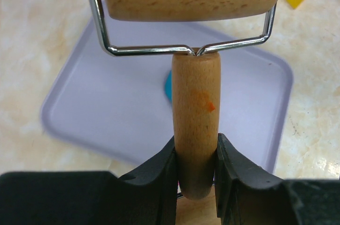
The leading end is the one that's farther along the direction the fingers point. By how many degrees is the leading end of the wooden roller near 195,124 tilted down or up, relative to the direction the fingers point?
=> 65° up
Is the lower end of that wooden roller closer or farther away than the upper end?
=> farther away
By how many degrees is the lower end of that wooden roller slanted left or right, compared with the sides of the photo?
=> 1° right
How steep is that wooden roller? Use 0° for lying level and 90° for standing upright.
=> 36°
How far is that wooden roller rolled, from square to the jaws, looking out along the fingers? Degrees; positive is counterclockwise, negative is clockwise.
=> 0
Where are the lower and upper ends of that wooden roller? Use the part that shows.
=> 196,199 and 195,52
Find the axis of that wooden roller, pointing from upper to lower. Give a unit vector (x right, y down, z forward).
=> (0.06, 0.91, 0.41)
